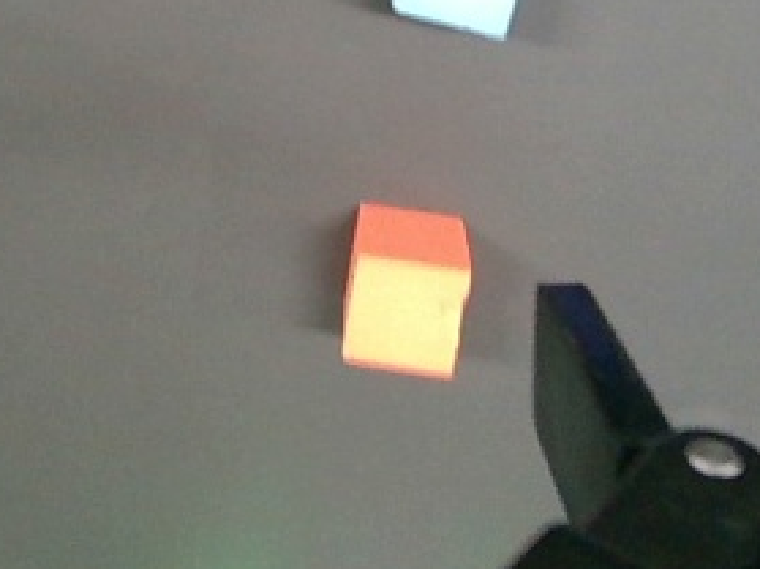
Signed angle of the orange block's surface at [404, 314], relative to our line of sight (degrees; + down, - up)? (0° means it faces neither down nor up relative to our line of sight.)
30

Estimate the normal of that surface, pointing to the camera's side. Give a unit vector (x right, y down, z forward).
x=0.02, y=0.49, z=-0.87

